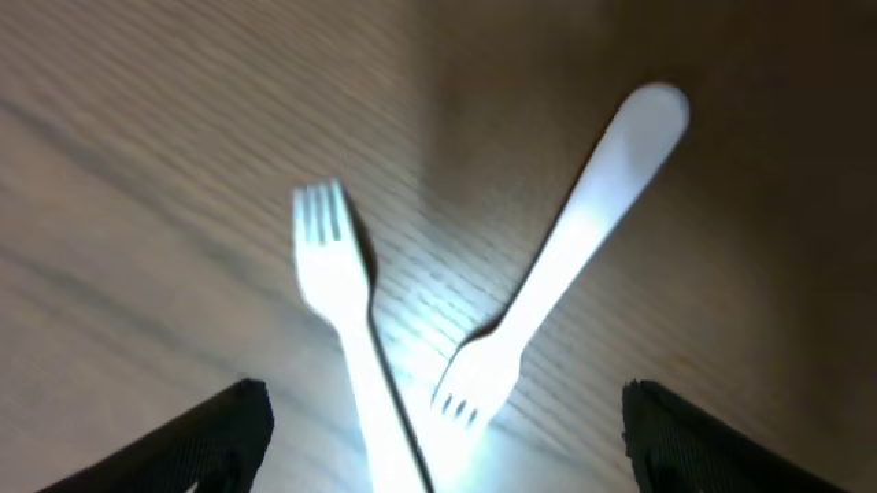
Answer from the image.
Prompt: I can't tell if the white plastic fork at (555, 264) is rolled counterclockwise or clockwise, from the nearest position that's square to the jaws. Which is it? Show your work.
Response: Ends: upper (672, 87); lower (447, 426)
Axis, lower to upper (right, down, forward): [0.49, -0.84, -0.24]
Fingers: [0.01, -0.44, 0.90]
Result: Clockwise

